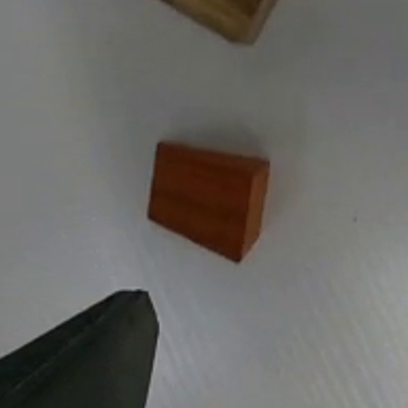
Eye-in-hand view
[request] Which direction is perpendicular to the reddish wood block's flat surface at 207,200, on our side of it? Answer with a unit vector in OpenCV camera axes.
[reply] [-0.77, -0.04, -0.63]
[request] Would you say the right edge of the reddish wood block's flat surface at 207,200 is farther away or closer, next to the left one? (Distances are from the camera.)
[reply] Closer
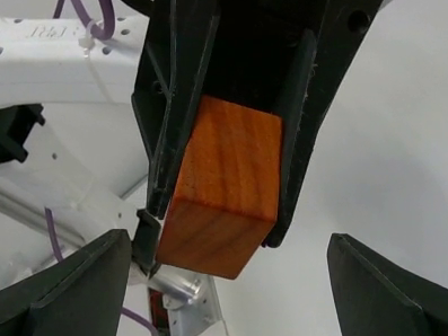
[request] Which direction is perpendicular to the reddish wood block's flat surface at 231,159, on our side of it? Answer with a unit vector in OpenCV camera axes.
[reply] [0.22, -0.55, -0.81]
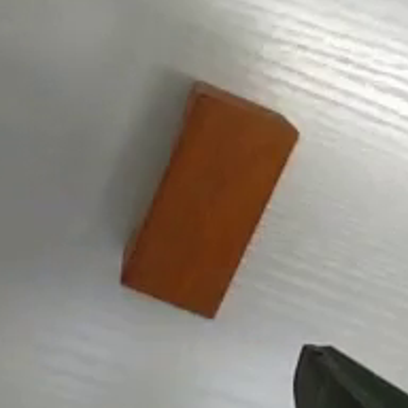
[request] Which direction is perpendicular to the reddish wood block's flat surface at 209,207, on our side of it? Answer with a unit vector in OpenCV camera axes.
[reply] [0.04, 0.26, -0.96]
